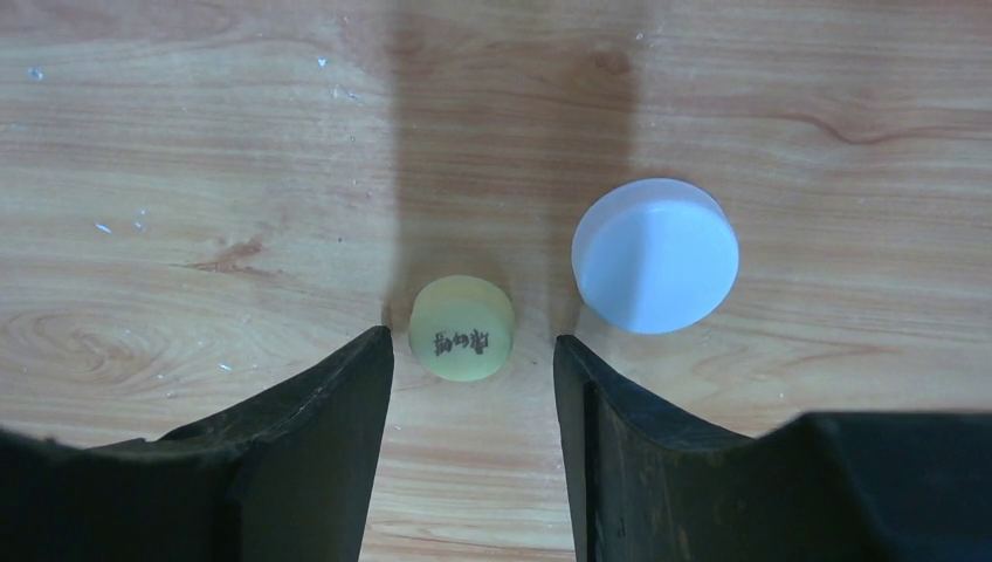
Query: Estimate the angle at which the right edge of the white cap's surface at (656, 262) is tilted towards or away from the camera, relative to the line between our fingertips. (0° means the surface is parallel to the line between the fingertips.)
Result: 4 deg towards the camera
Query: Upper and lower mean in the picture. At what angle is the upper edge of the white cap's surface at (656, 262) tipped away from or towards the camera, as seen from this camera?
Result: 31 deg towards the camera
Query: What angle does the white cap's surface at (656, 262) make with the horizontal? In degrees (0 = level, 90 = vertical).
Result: 2 deg
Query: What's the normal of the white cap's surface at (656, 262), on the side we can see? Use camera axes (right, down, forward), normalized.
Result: (-0.07, 0.53, -0.85)
